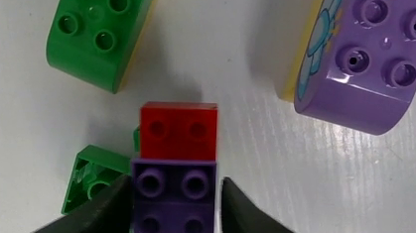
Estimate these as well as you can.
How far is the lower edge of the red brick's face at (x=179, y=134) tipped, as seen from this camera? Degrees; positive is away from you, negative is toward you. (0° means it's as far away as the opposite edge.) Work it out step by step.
Normal (right, down, forward): x=-0.02, y=0.00, z=-1.00
Result: 3
